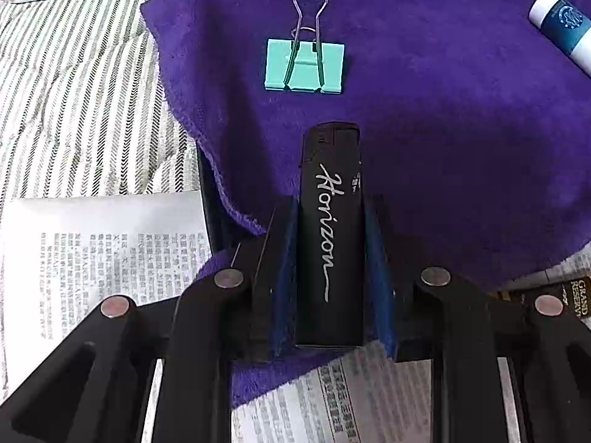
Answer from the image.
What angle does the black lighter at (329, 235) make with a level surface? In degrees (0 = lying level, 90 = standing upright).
3°

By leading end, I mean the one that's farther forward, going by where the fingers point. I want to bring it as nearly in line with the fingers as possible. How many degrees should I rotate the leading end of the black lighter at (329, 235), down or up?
Turn it 40° down

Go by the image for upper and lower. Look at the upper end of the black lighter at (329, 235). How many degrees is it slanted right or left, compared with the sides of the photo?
0°

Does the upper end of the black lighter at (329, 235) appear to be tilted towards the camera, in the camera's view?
No

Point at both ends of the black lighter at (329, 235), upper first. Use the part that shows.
(329, 122) and (330, 347)

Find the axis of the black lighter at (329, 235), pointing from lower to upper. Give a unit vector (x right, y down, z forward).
[0.04, -0.95, 0.30]

